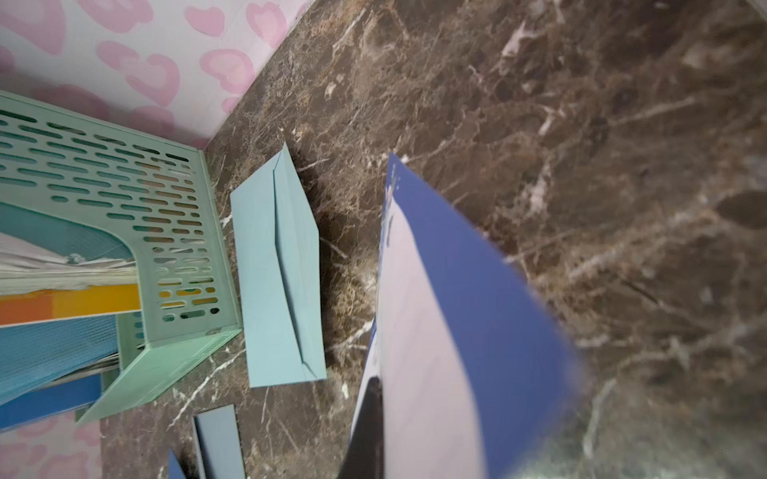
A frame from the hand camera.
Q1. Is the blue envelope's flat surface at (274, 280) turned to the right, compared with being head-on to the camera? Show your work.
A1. Normal (right, down, forward): [-0.54, -0.07, -0.84]
Result: No.

